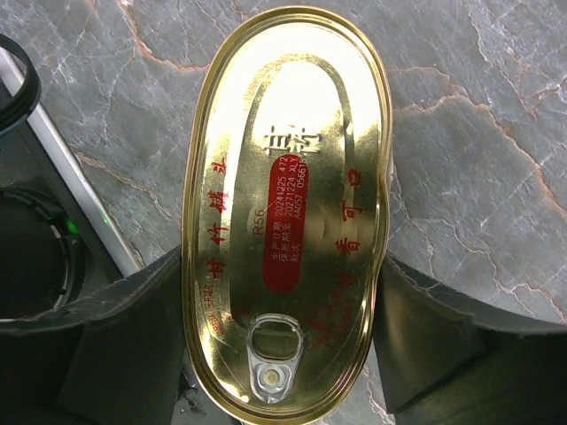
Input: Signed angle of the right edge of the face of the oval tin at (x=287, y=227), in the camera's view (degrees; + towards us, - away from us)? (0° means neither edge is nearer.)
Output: 3
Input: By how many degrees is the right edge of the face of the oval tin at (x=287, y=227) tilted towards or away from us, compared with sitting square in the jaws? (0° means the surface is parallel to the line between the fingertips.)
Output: towards by 5°
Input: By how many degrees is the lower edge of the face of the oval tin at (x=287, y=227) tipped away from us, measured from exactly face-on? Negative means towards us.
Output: 5
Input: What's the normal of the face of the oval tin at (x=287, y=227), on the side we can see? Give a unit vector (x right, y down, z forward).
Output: [-0.07, 0.04, -1.00]
